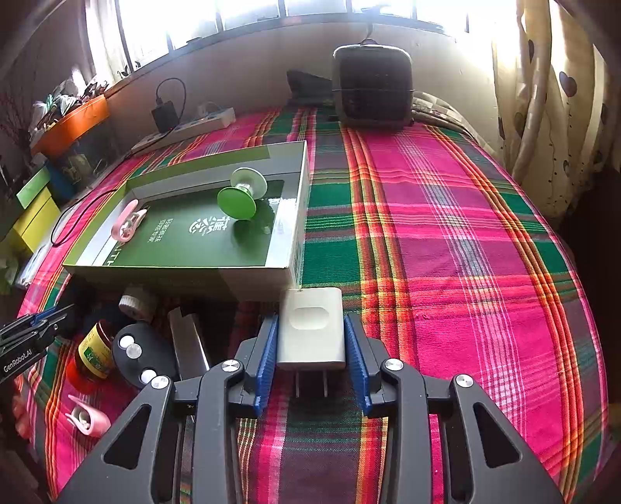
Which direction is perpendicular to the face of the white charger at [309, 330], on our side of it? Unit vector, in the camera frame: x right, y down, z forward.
x=-0.07, y=-0.62, z=-0.78
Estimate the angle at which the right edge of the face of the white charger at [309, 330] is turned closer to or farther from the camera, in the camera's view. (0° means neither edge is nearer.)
closer to the camera by 4 deg
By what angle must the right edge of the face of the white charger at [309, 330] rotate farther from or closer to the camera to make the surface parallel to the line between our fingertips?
turn it farther from the camera by 4 deg
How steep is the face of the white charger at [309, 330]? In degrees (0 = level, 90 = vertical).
3 deg
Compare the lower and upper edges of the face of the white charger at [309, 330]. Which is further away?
the upper edge
